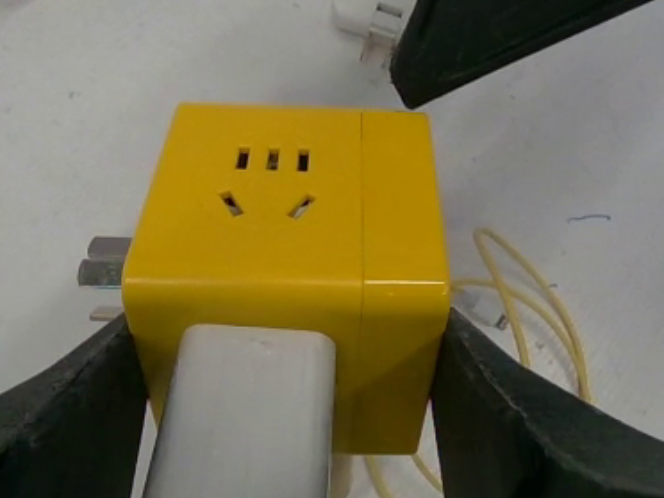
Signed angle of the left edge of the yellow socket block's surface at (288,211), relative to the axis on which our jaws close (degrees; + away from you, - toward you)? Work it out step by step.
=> Normal (right, down, forward): x=0.02, y=-0.67, z=-0.74
Line between the fingertips: x=1.00, y=0.00, z=0.02
Result: -1
